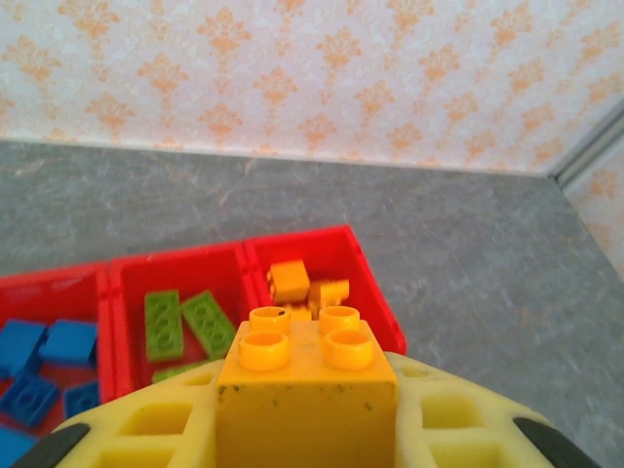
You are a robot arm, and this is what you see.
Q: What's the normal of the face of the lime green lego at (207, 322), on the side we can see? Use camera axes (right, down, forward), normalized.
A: (0.16, -0.53, -0.83)
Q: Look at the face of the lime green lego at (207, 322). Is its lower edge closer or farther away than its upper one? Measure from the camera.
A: Closer.
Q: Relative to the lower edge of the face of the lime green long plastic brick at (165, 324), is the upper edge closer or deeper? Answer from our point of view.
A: Deeper.
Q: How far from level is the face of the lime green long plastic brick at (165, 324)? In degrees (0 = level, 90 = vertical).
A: 2°.
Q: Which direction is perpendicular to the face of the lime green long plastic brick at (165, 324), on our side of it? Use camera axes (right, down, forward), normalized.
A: (0.26, -0.57, -0.78)
